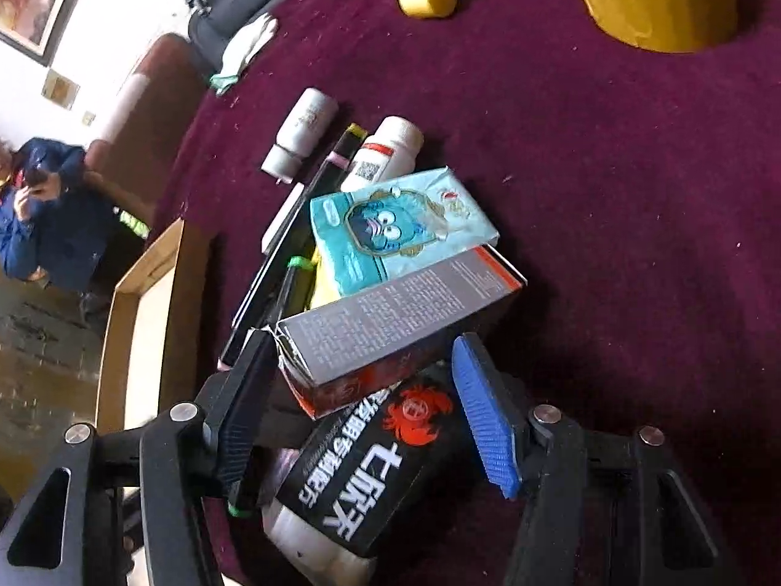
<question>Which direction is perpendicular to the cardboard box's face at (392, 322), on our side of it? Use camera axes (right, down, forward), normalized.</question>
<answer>[0.14, -0.63, -0.76]</answer>
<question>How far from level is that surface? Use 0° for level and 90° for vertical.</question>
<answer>47°</answer>
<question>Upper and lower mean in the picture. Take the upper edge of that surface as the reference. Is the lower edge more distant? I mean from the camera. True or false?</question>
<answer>false</answer>
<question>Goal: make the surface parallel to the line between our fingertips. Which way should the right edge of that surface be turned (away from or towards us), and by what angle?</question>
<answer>turn it 5° towards us</answer>
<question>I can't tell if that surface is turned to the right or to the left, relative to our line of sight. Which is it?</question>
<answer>right</answer>
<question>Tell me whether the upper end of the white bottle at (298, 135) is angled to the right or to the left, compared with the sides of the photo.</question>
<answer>right</answer>
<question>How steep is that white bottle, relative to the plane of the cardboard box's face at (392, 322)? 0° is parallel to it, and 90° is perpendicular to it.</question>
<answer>48°</answer>
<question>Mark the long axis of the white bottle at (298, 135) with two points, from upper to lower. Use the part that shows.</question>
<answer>(324, 94) and (273, 177)</answer>
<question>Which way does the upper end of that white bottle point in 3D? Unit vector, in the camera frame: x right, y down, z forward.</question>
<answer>[0.53, -0.83, -0.19]</answer>
